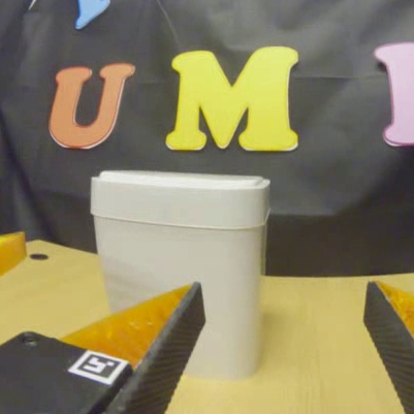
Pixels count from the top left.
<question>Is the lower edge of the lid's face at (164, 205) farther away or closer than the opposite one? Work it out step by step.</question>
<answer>Normal (right, down, forward): x=-0.23, y=0.17, z=-0.96
Result: farther away</answer>
